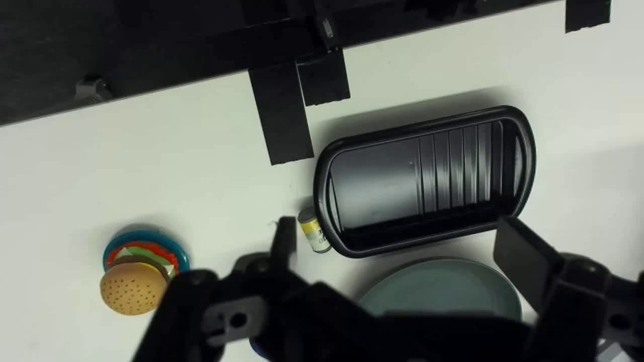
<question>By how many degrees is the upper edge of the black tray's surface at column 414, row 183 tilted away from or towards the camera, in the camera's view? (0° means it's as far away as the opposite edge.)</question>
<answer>25 degrees towards the camera</answer>
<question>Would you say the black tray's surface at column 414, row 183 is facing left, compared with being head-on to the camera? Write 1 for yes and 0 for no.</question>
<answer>0</answer>
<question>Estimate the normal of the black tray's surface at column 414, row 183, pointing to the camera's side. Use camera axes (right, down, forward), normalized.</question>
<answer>[0.10, 0.40, -0.91]</answer>
